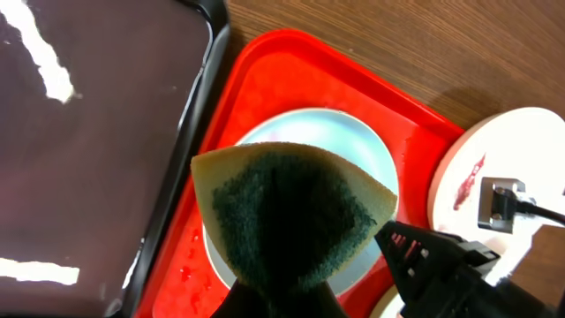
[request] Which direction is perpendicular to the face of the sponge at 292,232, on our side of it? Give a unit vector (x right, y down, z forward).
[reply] [-0.02, -0.32, -0.95]
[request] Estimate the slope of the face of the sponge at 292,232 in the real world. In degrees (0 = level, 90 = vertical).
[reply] 36 degrees
